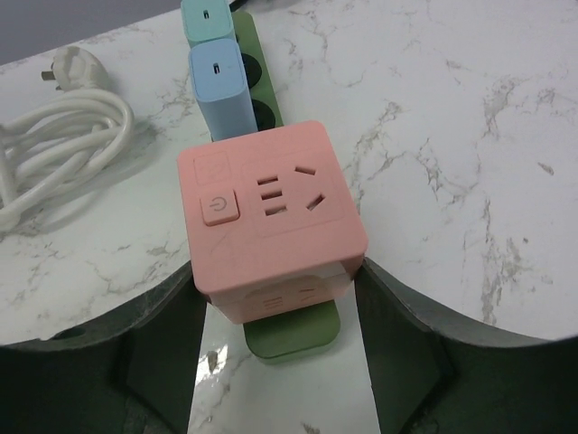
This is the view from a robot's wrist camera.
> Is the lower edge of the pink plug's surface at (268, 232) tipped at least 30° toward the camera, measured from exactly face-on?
No
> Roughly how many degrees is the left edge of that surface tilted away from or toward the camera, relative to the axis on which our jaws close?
Away by 2°
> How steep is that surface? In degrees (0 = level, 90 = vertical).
7°
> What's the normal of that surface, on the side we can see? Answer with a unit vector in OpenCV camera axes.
x=-0.02, y=-0.35, z=-0.94
